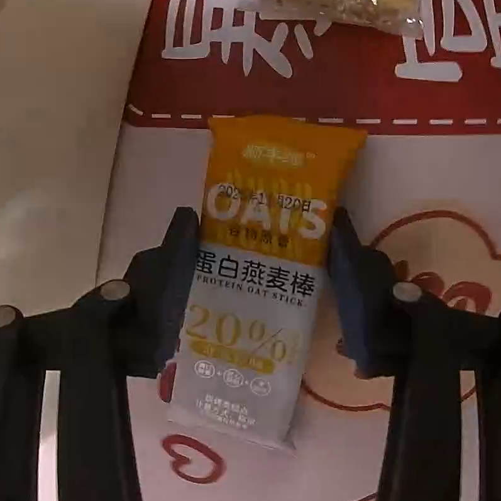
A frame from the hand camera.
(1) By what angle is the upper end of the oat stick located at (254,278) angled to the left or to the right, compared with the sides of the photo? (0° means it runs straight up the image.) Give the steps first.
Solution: Ends: upper (291,115); lower (213,436)
Result: 14° right
